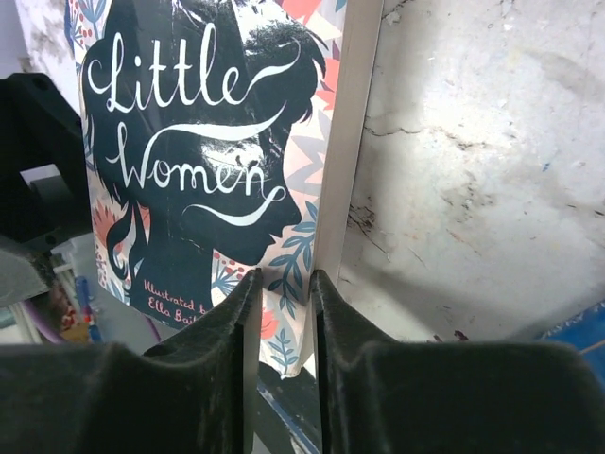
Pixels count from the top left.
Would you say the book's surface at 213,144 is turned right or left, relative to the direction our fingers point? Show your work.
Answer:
Normal (right, down, forward): x=-0.50, y=0.25, z=-0.83
Fingers: x=0.00, y=-0.76, z=0.65
Result: left
